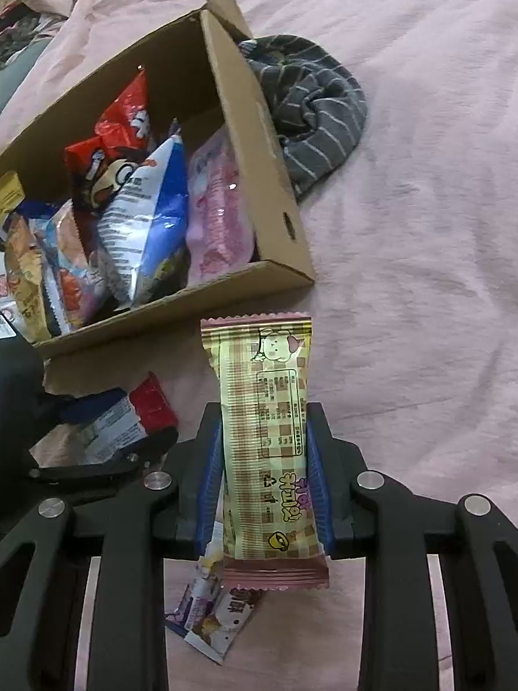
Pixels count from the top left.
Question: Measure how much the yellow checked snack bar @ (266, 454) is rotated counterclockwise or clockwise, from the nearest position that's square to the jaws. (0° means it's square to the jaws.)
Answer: Counterclockwise by 4 degrees.

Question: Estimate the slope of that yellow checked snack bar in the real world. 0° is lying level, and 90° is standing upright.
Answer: 7 degrees.

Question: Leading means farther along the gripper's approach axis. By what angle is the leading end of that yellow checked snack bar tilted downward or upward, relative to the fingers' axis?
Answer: Upward by 62 degrees.

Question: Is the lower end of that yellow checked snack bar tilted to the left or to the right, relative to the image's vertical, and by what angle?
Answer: To the right by 3 degrees.

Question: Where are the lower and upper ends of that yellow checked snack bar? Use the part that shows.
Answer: (274, 591) and (258, 315)

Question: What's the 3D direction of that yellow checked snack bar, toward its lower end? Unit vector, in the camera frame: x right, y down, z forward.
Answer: x=0.05, y=0.99, z=-0.16

